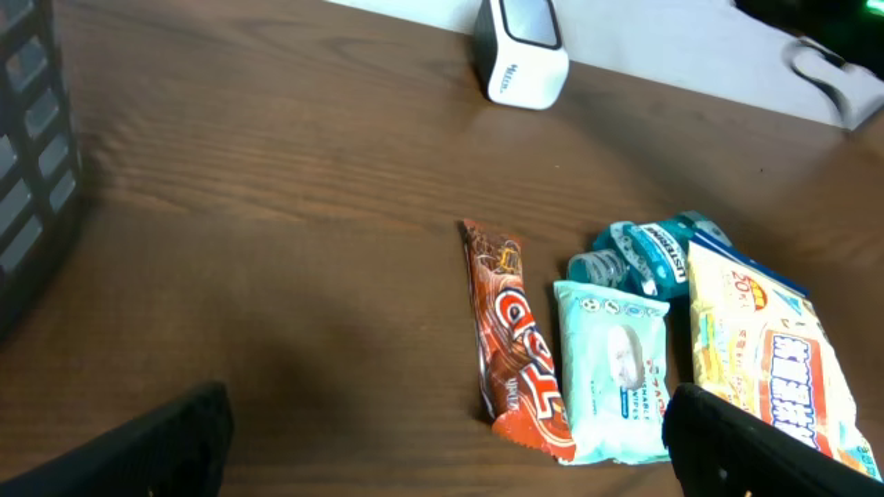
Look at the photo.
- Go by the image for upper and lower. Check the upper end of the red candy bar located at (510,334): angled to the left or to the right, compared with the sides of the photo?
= left
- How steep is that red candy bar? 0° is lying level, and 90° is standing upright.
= 3 degrees
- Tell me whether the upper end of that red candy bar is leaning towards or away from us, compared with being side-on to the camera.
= away
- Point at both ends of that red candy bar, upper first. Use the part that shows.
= (487,216) and (535,466)
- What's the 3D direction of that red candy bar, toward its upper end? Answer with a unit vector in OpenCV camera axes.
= x=-0.07, y=-0.75, z=0.66
